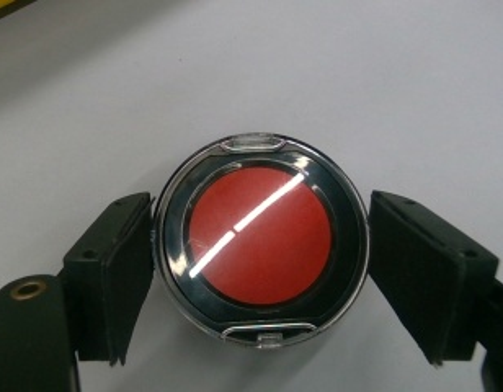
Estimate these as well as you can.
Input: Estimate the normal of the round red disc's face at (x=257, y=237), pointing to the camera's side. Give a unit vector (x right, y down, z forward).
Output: (0.05, -0.33, -0.94)
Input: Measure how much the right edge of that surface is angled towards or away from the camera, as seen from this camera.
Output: 4 degrees away
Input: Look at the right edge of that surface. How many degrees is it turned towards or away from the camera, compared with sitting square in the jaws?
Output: 1 degree towards
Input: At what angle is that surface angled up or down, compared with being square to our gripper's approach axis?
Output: 37 degrees up
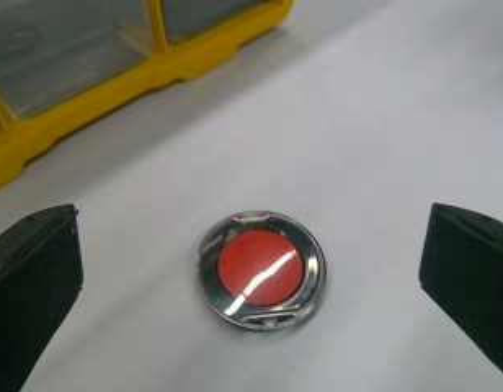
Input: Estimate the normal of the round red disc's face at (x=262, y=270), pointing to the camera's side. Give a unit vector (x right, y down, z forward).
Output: (0.03, -0.60, -0.80)
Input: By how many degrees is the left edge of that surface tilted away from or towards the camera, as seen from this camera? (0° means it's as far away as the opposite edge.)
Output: 4 degrees towards
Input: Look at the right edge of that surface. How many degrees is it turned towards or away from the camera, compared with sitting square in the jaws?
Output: 4 degrees towards
